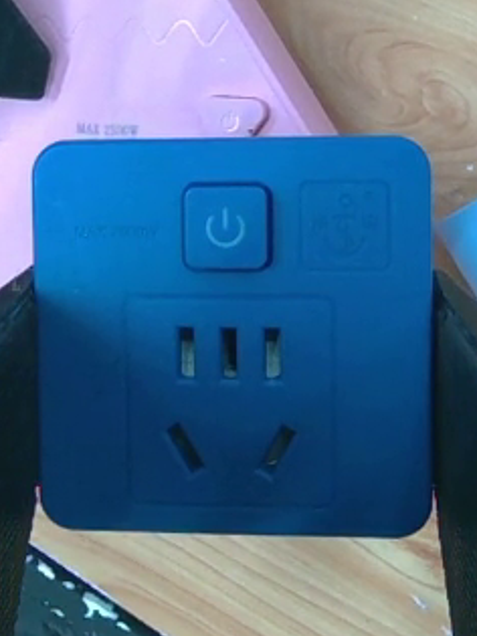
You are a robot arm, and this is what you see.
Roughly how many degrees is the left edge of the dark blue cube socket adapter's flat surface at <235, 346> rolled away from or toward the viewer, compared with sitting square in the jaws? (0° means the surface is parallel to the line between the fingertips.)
4° away
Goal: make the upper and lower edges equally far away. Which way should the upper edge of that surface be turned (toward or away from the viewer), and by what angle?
Turn it 9° away from the viewer
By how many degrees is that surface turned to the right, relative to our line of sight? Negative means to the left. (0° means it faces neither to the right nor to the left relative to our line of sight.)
-7
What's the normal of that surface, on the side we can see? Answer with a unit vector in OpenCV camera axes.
(-0.11, 0.12, -0.99)
